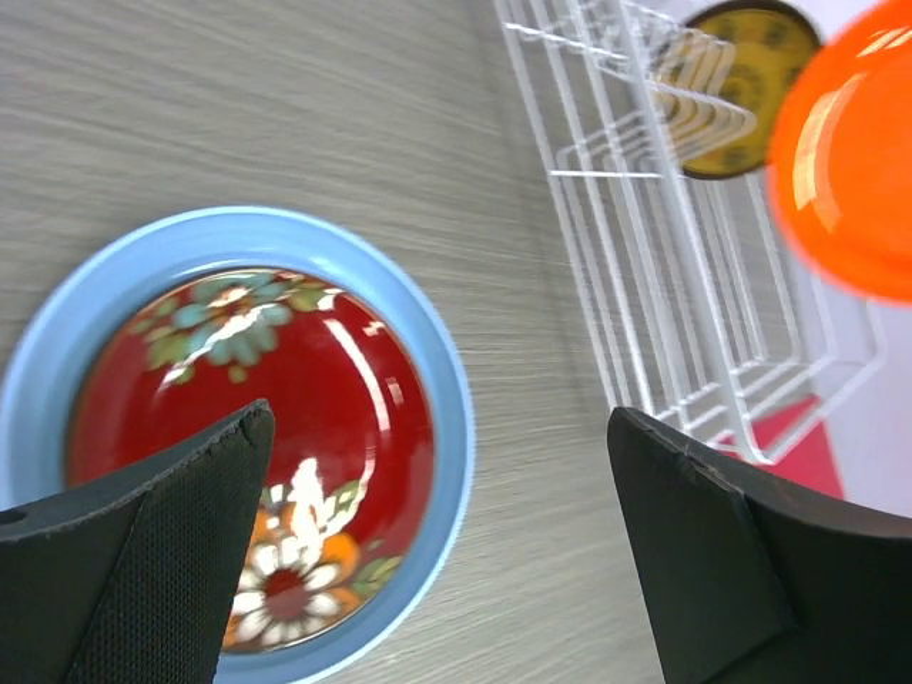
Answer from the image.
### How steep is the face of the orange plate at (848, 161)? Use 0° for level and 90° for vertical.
70°

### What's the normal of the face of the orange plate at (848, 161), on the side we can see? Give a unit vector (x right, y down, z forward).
[-0.46, 0.20, -0.87]

